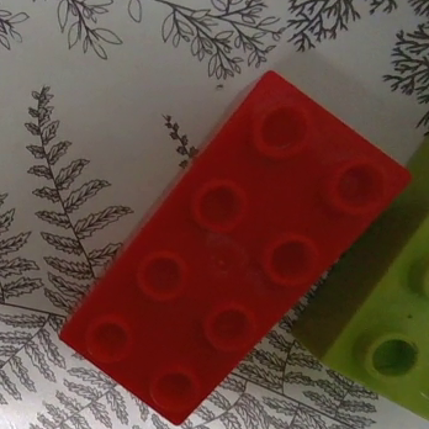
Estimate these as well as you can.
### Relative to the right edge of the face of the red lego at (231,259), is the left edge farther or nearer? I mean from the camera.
Nearer.

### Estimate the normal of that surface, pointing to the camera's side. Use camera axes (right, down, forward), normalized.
[0.13, 0.05, -0.99]

